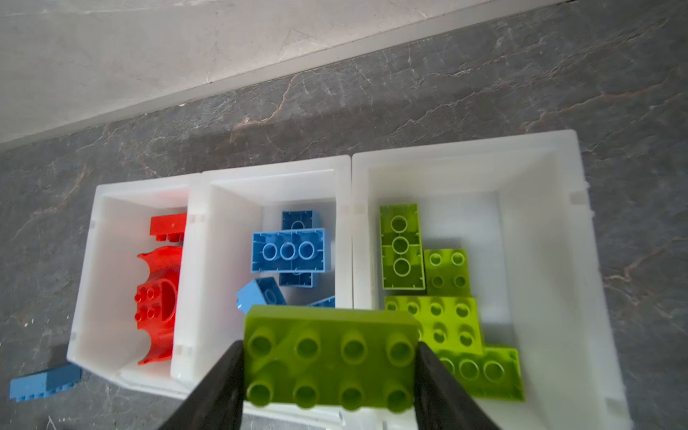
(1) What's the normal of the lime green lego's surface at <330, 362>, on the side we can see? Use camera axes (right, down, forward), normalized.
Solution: x=0.07, y=0.00, z=-1.00
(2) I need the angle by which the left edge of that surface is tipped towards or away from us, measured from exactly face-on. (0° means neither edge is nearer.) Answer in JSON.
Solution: {"direction": "towards", "degrees": 1}
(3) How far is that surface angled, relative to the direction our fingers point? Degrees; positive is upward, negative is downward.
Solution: 27
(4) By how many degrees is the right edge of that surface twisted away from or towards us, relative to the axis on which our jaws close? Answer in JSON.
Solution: {"direction": "none", "degrees": 0}
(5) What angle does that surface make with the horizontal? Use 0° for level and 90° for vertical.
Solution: 20 deg
